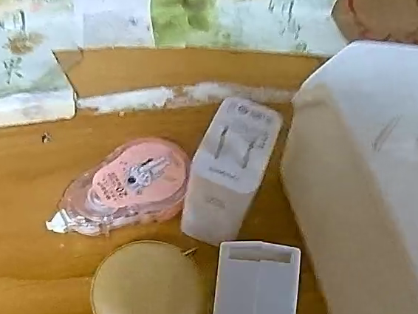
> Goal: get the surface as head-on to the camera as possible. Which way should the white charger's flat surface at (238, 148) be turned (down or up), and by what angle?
turn it down by 39°
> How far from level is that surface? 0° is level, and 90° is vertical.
1°
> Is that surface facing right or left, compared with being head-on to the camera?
right
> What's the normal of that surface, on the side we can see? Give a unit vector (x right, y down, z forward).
(0.13, -0.60, -0.79)
